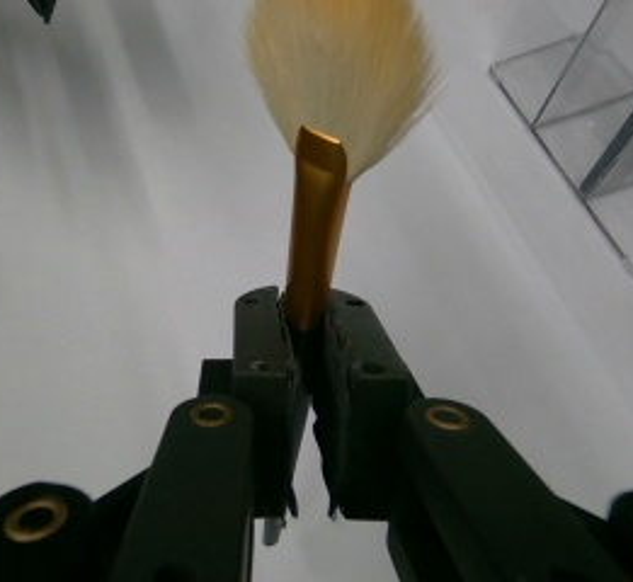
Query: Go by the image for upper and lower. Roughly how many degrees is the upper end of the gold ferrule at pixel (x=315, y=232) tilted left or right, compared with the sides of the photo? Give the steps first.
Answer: Ends: upper (x=326, y=128); lower (x=304, y=331)
Result: right by 6 degrees
